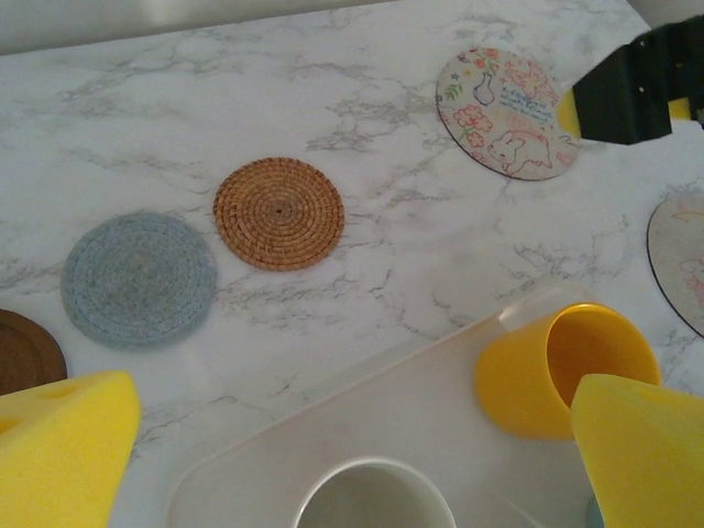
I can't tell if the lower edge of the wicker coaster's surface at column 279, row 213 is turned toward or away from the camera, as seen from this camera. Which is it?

toward the camera

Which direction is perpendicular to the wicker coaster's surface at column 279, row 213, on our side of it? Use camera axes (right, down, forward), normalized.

(0.21, -0.39, -0.90)

